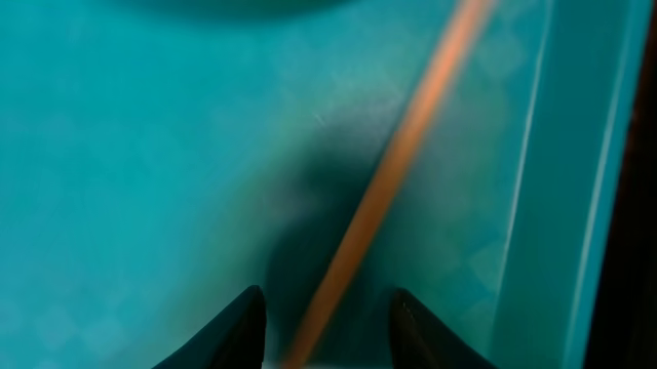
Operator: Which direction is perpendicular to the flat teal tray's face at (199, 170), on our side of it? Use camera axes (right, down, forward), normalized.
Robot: (-0.07, 0.01, -1.00)
